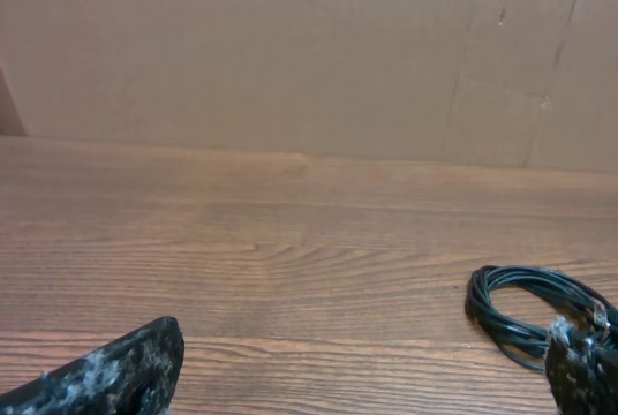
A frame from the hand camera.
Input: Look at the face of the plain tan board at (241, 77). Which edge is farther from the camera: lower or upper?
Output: lower
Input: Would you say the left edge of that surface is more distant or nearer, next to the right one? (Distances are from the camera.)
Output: more distant
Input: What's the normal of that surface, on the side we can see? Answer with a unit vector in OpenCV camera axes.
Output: x=-0.09, y=0.48, z=-0.87
